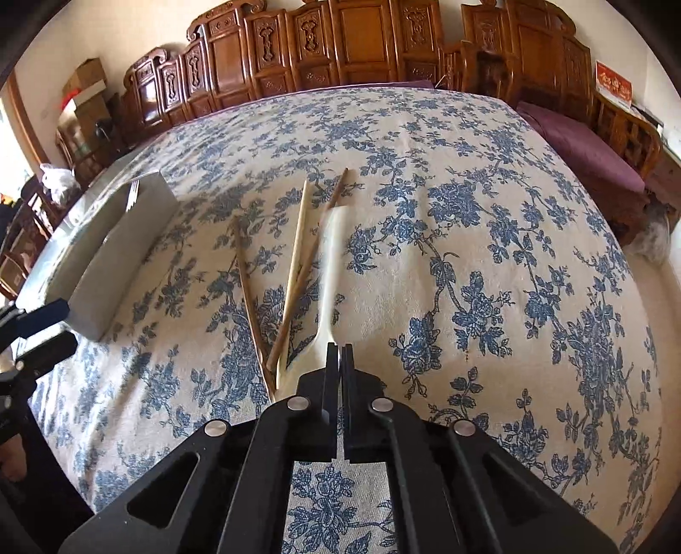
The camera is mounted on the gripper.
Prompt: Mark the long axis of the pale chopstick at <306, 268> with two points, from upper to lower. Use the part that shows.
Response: <346, 167> and <270, 370>

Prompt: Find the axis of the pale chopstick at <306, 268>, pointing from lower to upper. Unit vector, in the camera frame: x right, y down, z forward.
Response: x=0.22, y=-0.79, z=0.57

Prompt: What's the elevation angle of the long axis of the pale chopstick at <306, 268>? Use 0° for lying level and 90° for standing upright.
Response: 1°

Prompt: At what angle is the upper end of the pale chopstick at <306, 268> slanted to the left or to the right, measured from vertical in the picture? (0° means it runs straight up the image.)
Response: Right by 21°

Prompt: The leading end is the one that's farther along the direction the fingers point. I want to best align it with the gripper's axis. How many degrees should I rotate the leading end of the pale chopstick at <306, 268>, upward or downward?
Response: Turn it down by 42°

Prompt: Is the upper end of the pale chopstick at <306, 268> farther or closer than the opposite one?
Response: Farther

